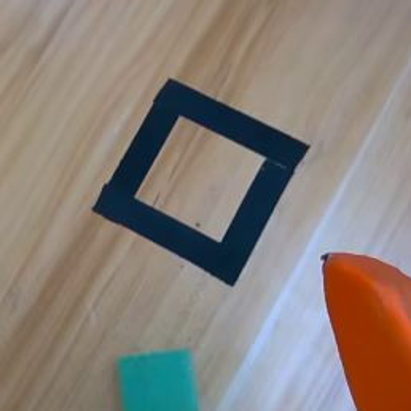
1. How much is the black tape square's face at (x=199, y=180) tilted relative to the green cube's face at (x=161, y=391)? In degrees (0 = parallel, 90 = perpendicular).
1°.
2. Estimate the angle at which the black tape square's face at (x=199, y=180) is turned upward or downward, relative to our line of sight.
16° up.
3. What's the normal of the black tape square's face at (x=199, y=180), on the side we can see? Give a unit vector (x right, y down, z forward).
(-0.02, -0.23, -0.97)
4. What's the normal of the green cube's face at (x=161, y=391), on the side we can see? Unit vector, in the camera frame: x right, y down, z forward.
(-0.03, -0.23, -0.97)
